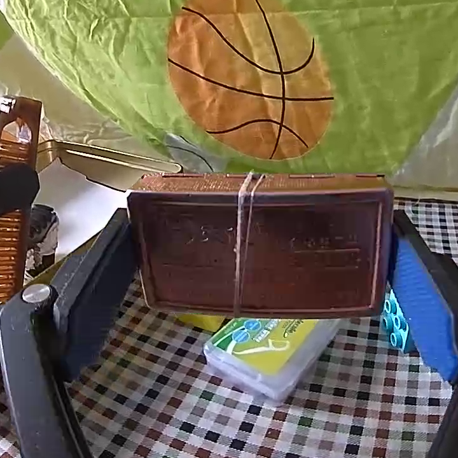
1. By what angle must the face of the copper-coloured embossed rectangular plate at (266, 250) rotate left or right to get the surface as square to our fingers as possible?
turn it 6° right
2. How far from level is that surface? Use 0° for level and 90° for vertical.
78°
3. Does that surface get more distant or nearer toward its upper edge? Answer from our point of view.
nearer
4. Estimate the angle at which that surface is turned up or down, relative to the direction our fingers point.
10° up
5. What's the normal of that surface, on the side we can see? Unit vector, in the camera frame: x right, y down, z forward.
x=-0.18, y=0.38, z=-0.91
